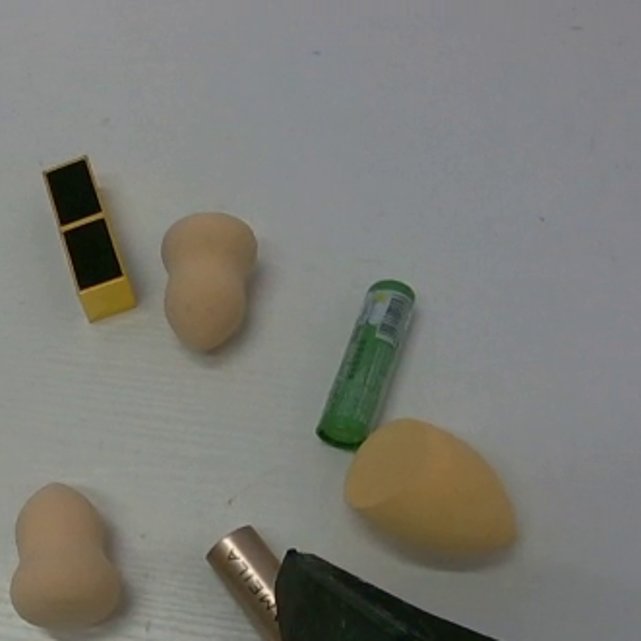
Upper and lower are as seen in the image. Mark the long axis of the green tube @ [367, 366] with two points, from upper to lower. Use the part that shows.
[398, 281] and [338, 447]
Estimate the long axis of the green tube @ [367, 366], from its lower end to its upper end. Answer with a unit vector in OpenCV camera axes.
x=0.29, y=-0.83, z=0.47
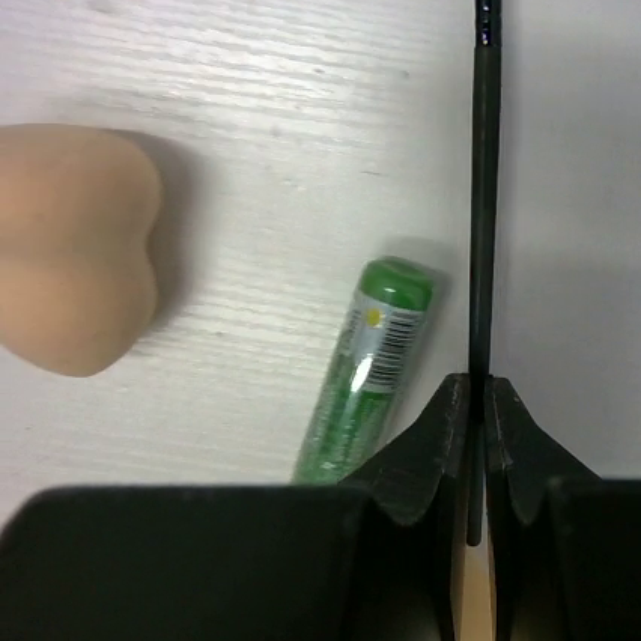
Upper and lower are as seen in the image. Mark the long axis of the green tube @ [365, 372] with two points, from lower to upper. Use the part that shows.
[323, 492] and [405, 259]
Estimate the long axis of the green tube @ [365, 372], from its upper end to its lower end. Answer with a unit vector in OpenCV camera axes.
x=-0.27, y=0.89, z=0.37
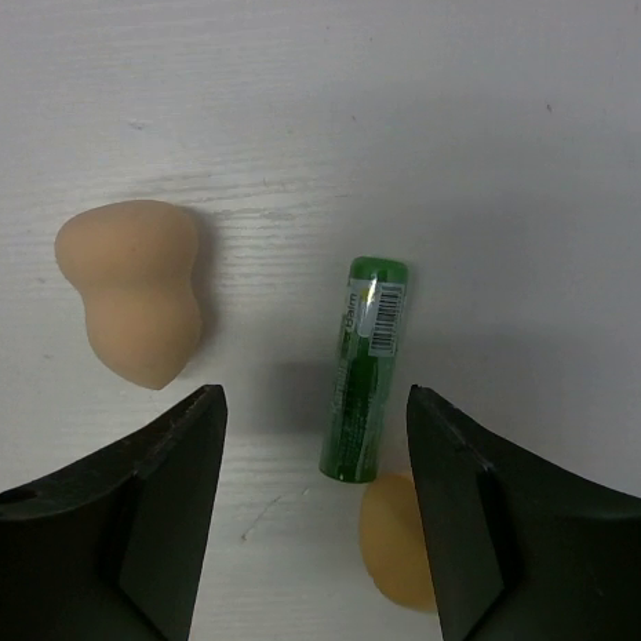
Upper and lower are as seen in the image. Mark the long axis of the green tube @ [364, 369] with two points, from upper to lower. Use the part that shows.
[378, 257] and [349, 483]
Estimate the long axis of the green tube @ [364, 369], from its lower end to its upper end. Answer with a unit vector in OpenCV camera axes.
x=0.11, y=-0.98, z=-0.15
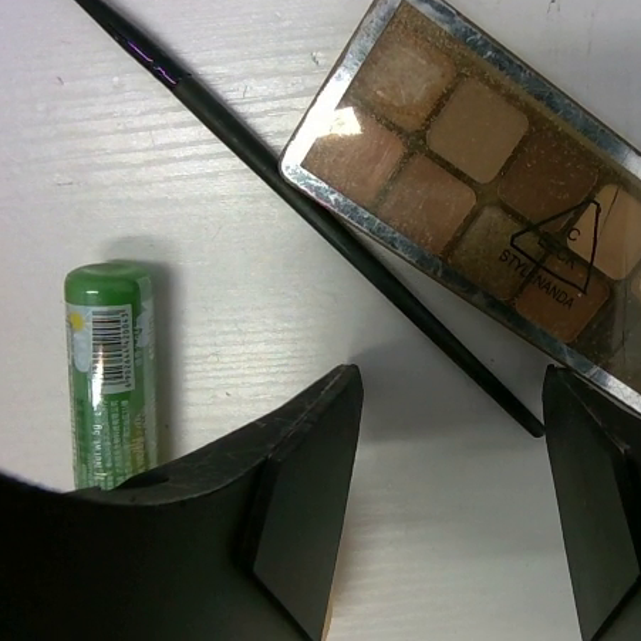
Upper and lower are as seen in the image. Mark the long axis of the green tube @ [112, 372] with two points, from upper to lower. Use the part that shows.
[113, 262] and [112, 488]
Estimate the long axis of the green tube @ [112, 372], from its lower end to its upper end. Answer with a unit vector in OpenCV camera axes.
x=0.10, y=-0.94, z=-0.32
